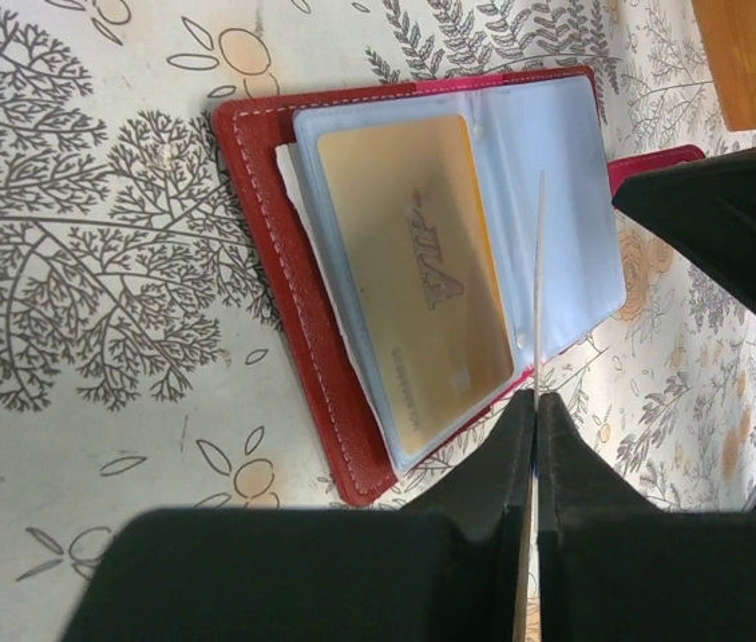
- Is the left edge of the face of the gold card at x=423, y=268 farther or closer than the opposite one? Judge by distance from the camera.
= Closer.
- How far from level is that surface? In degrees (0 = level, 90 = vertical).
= 2 deg.
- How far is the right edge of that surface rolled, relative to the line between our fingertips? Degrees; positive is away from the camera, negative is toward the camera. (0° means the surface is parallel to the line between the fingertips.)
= 57
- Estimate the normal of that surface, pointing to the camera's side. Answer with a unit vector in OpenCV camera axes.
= [0.65, 0.05, -0.75]
